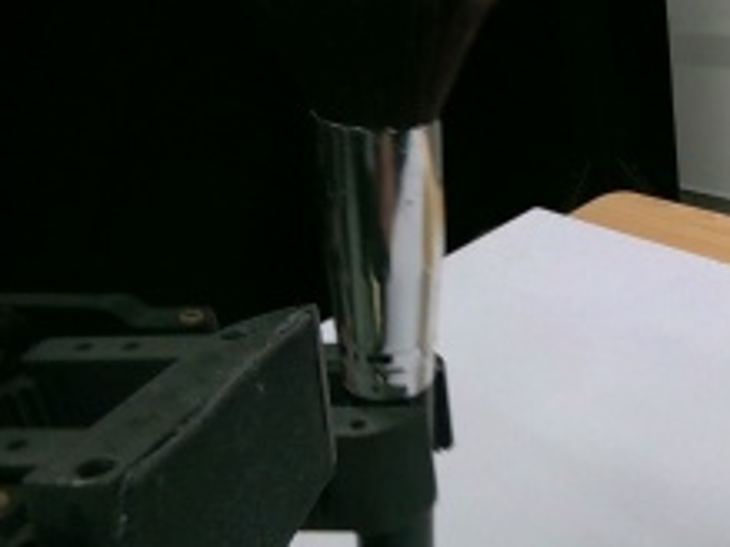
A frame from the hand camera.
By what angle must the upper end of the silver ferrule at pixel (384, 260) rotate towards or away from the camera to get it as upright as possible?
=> turn it away from the camera by 4 degrees
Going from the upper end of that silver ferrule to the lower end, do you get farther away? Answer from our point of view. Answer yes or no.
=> yes
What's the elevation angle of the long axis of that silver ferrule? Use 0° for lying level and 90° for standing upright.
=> 75 degrees
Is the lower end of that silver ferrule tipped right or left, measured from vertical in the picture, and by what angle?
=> right by 2 degrees
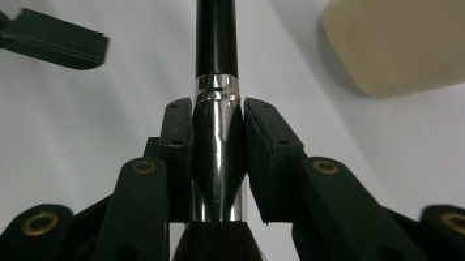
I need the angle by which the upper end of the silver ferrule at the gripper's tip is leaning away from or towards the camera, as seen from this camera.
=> away by 6 degrees
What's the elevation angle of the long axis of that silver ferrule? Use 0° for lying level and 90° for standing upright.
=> 6 degrees
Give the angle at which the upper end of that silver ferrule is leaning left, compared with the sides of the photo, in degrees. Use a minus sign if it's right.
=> 0
